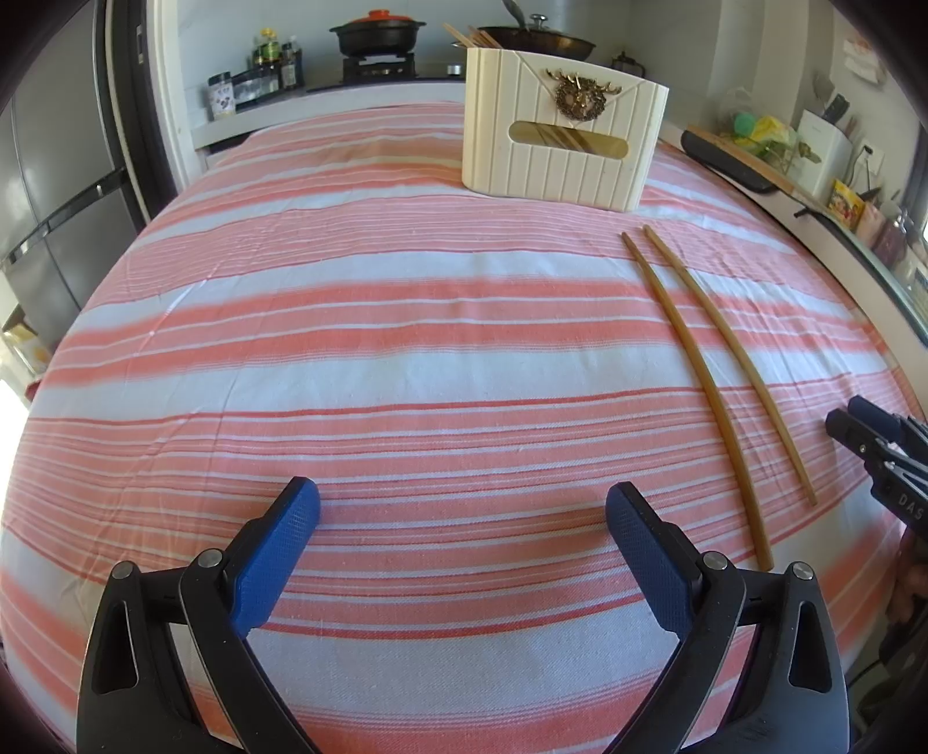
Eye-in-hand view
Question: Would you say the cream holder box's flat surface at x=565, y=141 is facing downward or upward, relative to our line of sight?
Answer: Downward

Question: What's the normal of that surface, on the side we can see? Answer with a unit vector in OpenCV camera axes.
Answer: (-0.02, 0.78, -0.62)

